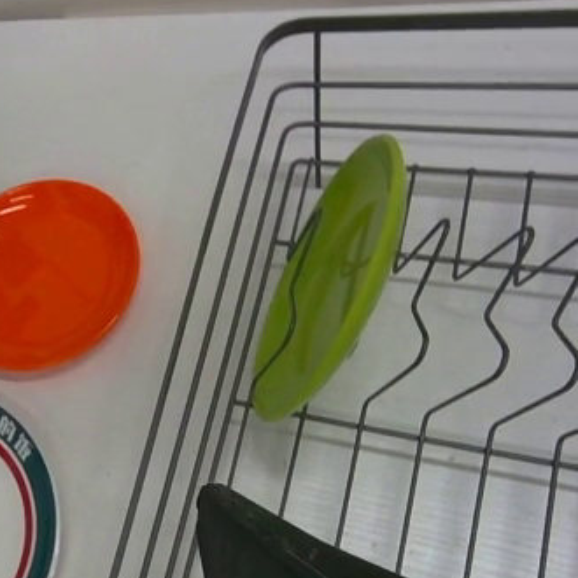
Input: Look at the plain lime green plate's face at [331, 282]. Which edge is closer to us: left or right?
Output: The right edge
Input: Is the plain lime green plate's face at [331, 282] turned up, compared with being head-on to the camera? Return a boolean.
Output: True
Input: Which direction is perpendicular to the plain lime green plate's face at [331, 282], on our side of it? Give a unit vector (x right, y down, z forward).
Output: [-0.91, -0.33, -0.26]
